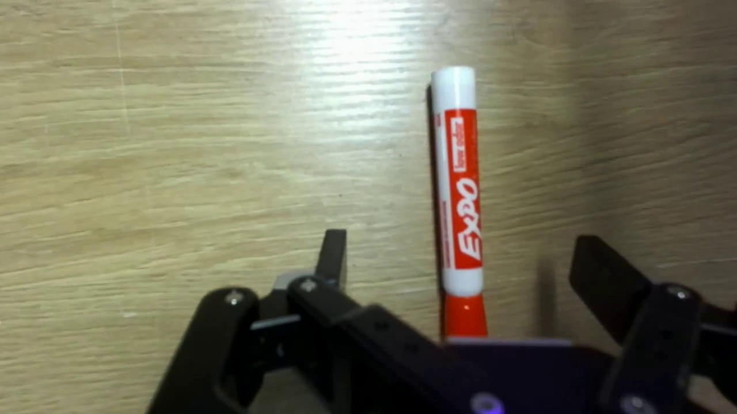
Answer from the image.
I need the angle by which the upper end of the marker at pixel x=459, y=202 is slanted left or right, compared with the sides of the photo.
Left by 2°
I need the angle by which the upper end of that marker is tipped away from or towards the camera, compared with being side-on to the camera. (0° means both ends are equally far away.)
Towards the camera by 2°
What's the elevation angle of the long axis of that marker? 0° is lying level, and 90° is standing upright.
1°
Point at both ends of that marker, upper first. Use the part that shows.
x=453, y=66 and x=465, y=337
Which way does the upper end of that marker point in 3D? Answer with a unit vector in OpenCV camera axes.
x=-0.05, y=-1.00, z=-0.03
